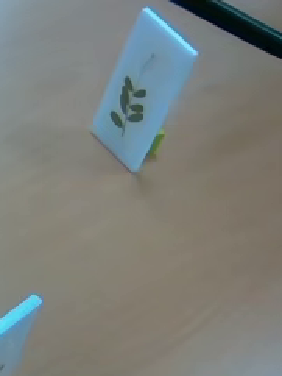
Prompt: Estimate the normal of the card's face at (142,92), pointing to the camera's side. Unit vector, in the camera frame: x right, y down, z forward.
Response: x=-0.76, y=-0.03, z=-0.65

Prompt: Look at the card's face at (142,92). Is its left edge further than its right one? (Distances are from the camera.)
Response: yes

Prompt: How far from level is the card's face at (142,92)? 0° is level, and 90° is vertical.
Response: 85 degrees

